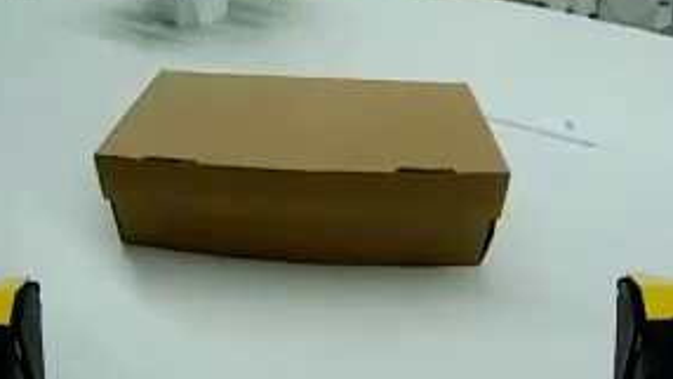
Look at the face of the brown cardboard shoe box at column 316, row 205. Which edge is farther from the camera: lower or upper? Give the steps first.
Normal (right, down, forward): x=-0.03, y=0.62, z=-0.78
Result: the lower edge
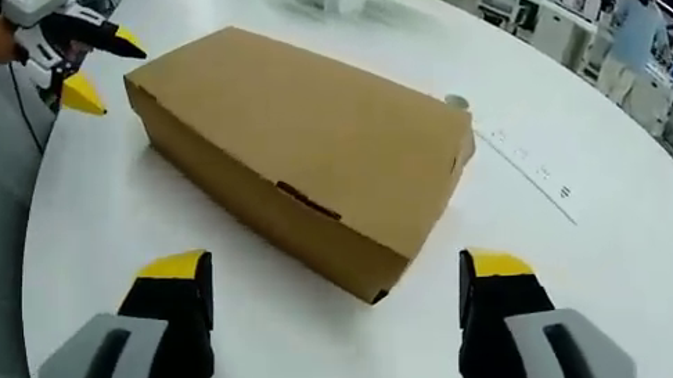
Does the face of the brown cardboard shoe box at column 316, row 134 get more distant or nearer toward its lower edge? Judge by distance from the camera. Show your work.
Normal (right, down, forward): x=0.08, y=-0.63, z=-0.77
Result: nearer
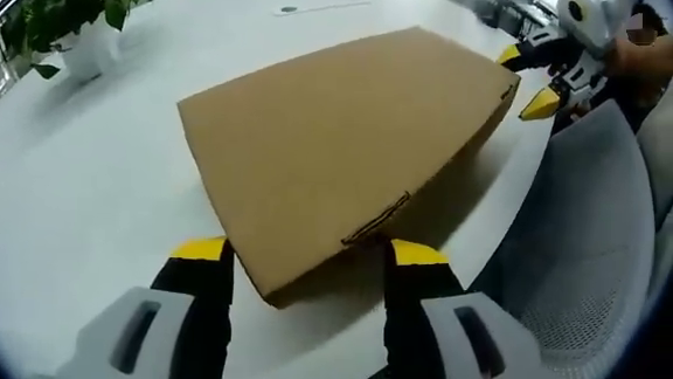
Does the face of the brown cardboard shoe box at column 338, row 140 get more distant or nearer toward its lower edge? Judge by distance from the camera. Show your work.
Normal (right, down, forward): x=0.04, y=-0.51, z=-0.86
Result: nearer
